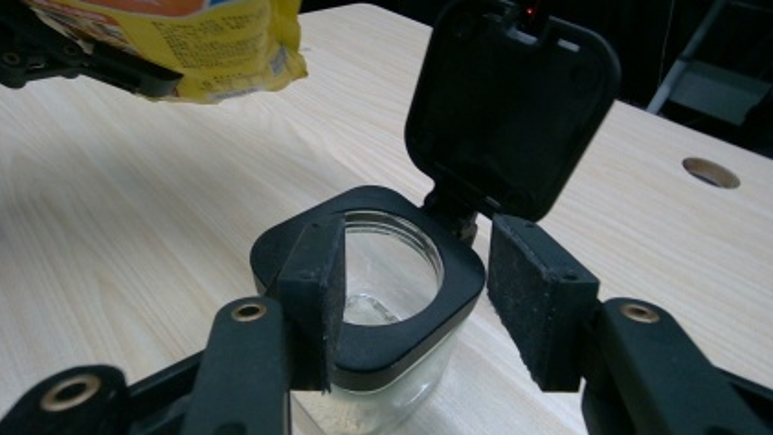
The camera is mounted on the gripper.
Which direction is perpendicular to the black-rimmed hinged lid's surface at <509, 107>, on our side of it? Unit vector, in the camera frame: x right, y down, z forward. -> (-0.71, 0.27, -0.65)
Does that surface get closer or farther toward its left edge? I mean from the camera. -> Farther
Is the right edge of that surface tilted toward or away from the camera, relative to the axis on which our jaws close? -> Toward the camera
